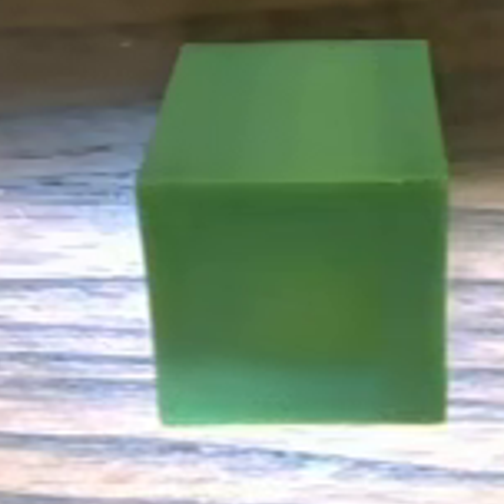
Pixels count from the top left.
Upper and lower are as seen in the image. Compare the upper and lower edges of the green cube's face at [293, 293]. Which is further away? Lower.
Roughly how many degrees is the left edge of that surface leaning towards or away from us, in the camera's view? Away by 3°.
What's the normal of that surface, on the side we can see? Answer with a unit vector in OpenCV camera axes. x=-0.07, y=0.55, z=-0.83
